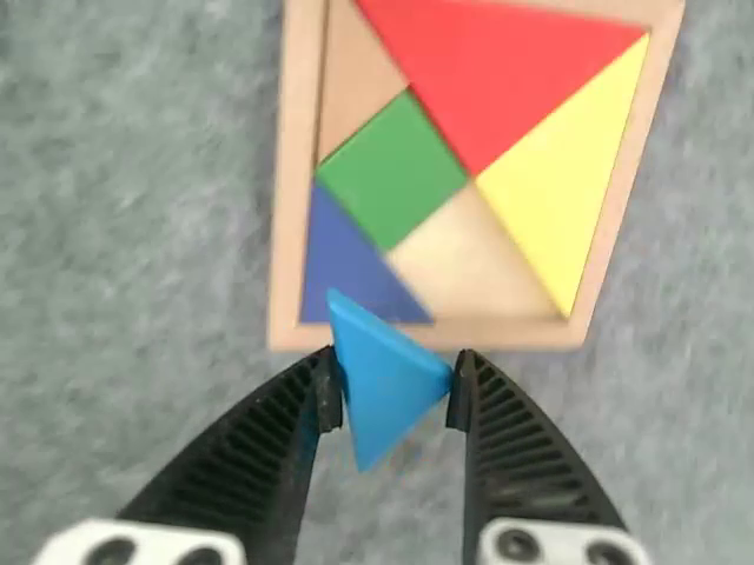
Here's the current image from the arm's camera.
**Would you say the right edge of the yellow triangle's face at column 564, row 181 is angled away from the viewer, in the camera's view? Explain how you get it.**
Normal (right, down, forward): [0.26, 0.42, -0.87]
Result: Yes

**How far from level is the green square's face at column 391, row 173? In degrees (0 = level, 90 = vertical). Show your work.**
Normal (right, down, forward): [0.30, 0.42, -0.86]
Up: [0.30, 0.42, -0.86]
Result: 0 deg

